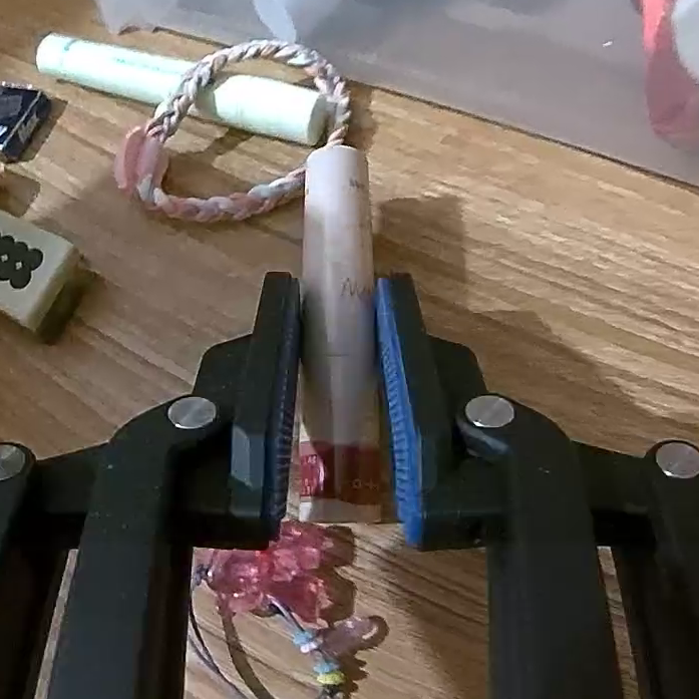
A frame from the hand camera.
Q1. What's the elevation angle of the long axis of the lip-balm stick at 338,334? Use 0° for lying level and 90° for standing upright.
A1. 3°

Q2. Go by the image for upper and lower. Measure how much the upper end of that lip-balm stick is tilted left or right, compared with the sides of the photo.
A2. 1° left

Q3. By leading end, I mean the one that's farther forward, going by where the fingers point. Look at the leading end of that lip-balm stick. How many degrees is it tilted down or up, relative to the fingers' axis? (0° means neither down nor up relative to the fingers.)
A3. 38° up

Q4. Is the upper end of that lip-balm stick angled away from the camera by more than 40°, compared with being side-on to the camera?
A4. no

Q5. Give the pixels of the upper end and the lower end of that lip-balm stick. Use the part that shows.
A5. 334,145 and 341,521

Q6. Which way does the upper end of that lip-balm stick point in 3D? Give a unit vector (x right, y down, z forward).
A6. (-0.02, -0.95, 0.30)

